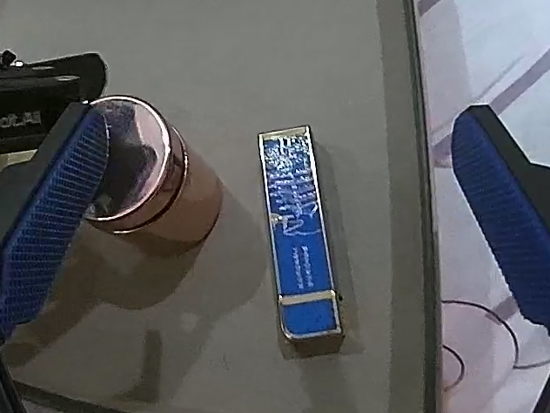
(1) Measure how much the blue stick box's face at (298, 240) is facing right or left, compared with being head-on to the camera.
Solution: Left by 8°.
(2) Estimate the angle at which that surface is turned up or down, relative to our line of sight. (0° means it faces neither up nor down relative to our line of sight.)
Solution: Up by 12°.
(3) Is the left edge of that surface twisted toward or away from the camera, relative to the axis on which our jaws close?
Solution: Away from the camera.
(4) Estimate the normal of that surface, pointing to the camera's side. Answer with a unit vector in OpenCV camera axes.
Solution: x=-0.17, y=-0.27, z=-0.95
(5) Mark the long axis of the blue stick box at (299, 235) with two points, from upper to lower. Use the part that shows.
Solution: (286, 128) and (312, 339)
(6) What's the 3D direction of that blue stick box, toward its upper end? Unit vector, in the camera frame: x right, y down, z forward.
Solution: x=-0.09, y=-0.95, z=0.29
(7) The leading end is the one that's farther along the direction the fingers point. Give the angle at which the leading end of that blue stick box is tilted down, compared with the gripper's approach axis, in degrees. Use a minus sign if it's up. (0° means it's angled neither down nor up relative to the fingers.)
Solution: -33
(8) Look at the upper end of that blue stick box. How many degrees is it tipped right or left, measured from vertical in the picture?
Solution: Left by 7°.
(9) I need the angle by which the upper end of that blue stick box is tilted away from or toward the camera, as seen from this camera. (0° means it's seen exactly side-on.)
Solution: Away from the camera by 14°.
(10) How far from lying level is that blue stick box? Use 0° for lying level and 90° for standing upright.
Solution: 1°.
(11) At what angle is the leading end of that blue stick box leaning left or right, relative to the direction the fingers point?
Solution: Left by 7°.
